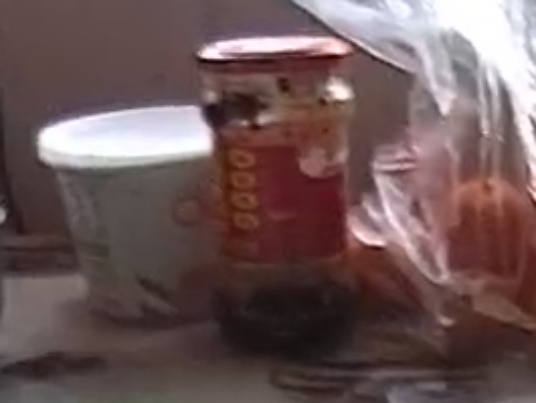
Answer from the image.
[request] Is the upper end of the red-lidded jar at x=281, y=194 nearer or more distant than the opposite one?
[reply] nearer
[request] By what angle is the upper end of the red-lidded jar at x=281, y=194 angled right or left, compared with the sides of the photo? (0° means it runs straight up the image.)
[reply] 2 degrees left
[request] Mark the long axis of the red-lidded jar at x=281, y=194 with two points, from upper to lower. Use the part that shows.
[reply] x=275, y=36 and x=286, y=353
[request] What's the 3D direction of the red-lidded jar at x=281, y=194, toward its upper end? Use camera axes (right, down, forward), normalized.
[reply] [-0.04, -0.96, -0.26]
